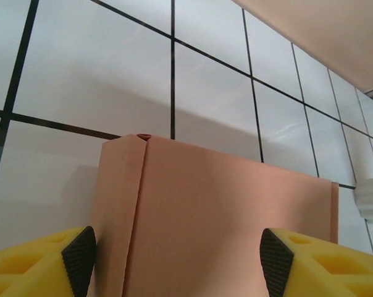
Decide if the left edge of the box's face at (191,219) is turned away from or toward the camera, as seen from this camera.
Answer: toward the camera
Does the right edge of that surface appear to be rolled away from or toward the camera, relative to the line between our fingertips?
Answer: away from the camera
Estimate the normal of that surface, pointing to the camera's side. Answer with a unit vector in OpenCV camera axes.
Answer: x=0.59, y=-0.10, z=-0.80
